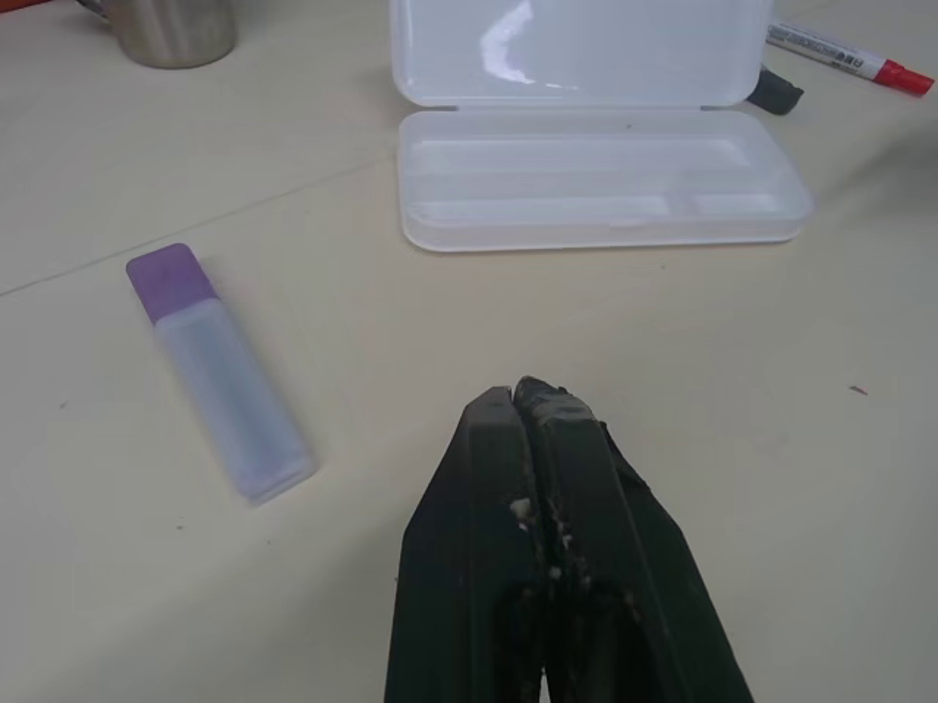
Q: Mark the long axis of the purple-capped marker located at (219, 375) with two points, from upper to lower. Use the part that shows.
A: (154, 251) and (281, 491)
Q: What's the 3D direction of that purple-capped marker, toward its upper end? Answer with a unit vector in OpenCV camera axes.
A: (-0.56, -0.74, 0.37)
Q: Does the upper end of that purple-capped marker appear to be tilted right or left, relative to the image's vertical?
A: Left
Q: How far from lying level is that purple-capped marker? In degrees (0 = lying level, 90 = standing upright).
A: 6°
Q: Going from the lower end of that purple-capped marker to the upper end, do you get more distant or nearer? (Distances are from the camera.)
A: More distant
